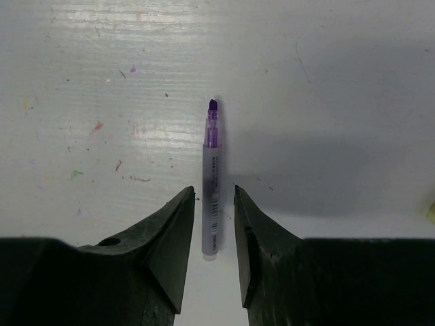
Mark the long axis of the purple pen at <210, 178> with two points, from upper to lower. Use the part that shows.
<212, 99> and <209, 259>

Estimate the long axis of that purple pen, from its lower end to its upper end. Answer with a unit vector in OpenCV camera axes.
[0.03, -0.95, -0.31]

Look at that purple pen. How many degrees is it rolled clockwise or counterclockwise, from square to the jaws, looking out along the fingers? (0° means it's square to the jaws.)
CW by 3 degrees

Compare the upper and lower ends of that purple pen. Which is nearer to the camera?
upper

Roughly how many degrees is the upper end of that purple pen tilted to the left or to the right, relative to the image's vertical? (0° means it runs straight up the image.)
right by 1 degree

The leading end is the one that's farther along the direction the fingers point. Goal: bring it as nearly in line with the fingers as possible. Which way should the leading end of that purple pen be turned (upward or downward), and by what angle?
turn it down by 58 degrees

